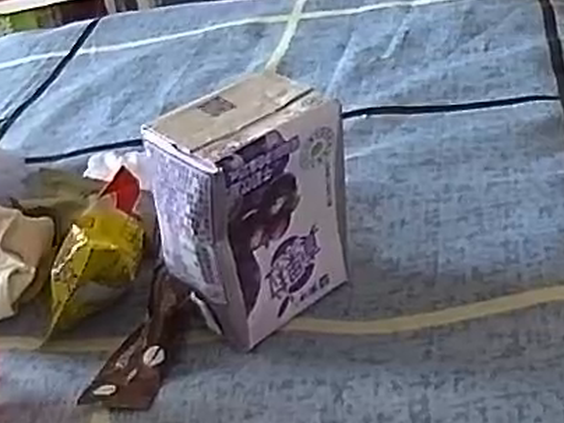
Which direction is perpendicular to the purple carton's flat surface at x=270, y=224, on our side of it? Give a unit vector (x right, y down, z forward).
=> (0.61, 0.36, -0.70)
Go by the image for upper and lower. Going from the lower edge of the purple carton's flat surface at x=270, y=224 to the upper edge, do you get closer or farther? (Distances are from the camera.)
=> Closer.
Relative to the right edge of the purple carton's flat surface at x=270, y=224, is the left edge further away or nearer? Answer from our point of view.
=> Nearer.
